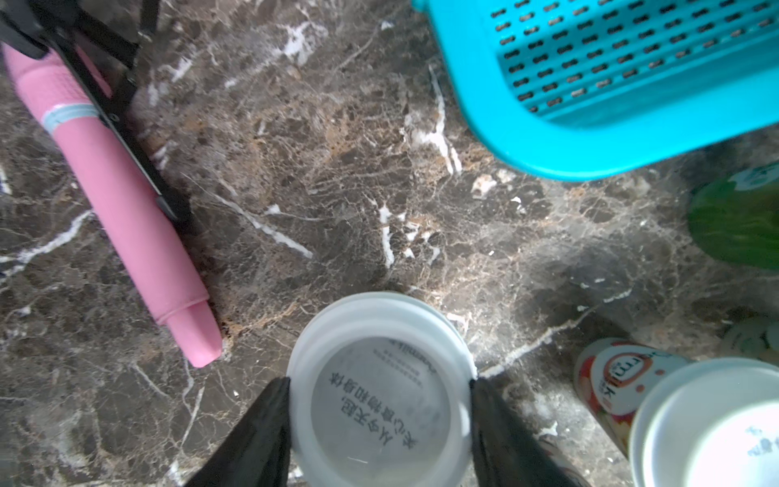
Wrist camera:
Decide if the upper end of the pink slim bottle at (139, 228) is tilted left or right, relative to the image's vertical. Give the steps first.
Ends: upper (33, 44); lower (215, 359)
Result: Left
